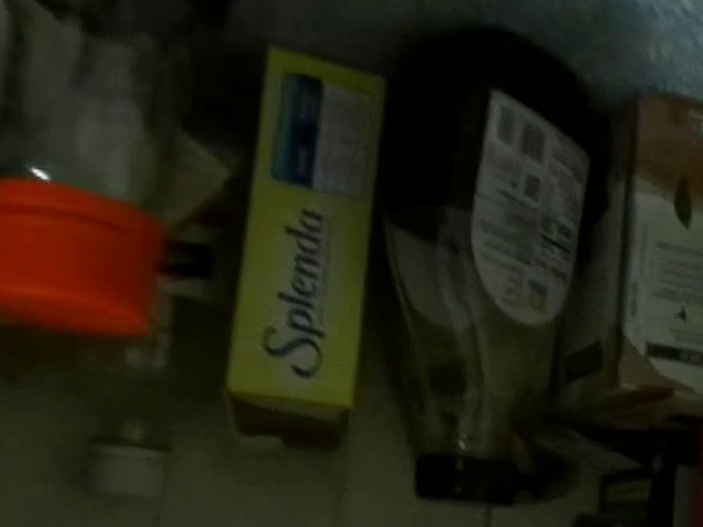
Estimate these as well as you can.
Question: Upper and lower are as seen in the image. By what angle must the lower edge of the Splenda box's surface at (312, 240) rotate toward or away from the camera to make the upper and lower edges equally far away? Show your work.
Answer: Normal (right, down, forward): (0.16, -0.26, -0.95)
Result: turn it 16° away from the camera

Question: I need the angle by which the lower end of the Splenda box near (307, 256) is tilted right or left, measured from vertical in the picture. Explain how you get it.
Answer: Ends: lower (285, 443); upper (330, 60)
Result: 7° left

